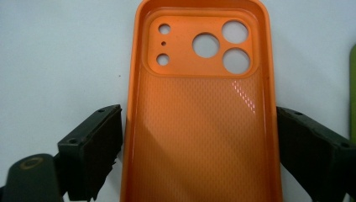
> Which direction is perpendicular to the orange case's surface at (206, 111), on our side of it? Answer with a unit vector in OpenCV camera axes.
x=-0.03, y=-0.21, z=-0.98
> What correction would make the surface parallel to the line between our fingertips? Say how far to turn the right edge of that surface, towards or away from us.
turn it 2 deg away from us
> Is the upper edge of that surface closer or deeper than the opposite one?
deeper
